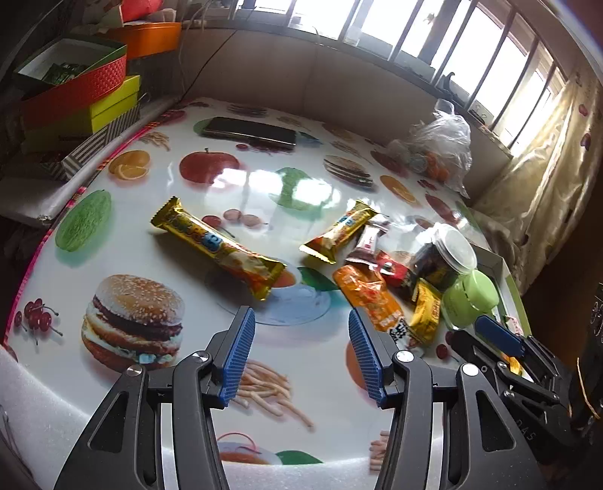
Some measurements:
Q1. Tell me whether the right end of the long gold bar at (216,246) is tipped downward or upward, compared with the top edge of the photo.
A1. Down

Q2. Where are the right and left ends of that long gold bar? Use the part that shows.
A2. (275,284) and (159,206)

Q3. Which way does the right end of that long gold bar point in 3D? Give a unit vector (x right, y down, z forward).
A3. (0.86, 0.51, -0.06)

